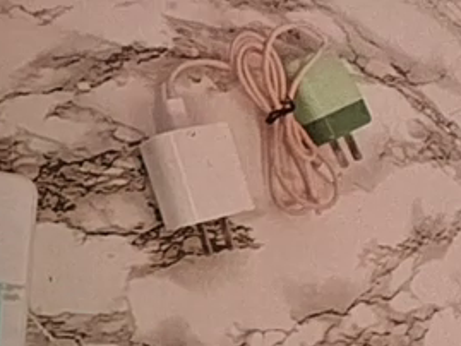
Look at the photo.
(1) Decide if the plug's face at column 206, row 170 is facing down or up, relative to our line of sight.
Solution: up
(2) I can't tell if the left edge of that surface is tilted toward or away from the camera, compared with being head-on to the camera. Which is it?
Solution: toward
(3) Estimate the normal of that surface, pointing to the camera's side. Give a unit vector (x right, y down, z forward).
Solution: [0.51, -0.21, -0.84]
